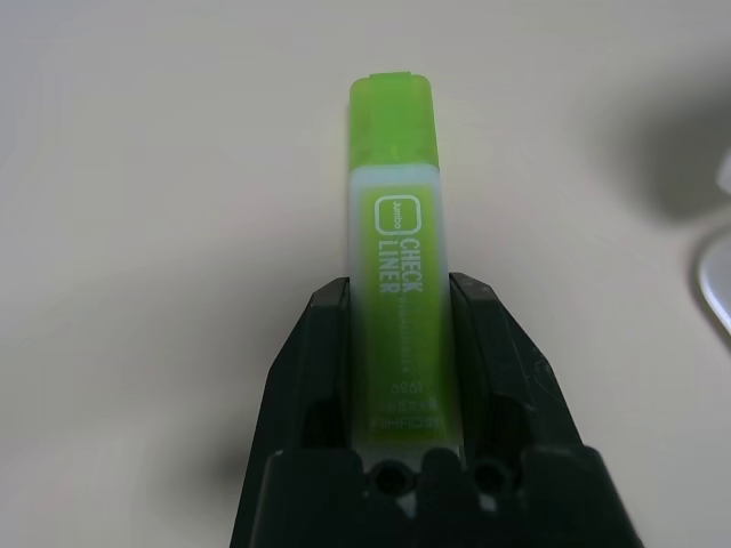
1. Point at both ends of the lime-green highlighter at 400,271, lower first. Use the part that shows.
407,468 and 393,73
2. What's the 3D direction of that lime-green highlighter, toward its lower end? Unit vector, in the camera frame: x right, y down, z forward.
[0.01, 0.94, -0.33]
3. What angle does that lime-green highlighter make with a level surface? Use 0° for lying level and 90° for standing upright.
3°
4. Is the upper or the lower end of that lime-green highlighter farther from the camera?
upper
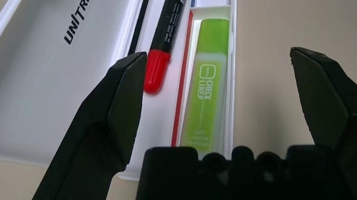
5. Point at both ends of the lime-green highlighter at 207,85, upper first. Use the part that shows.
215,18 and 199,157
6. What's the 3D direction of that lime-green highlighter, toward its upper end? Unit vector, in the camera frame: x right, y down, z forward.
[0.16, -0.93, 0.32]
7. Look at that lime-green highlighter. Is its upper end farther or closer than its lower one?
farther
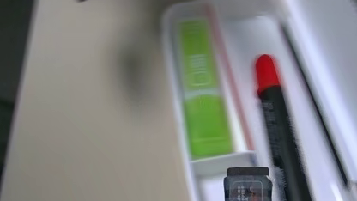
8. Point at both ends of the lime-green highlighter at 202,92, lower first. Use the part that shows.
211,156 and 191,20
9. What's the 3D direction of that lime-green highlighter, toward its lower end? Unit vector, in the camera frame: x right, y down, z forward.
[0.07, 0.76, -0.65]
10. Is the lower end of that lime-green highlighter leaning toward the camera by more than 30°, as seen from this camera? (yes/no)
yes
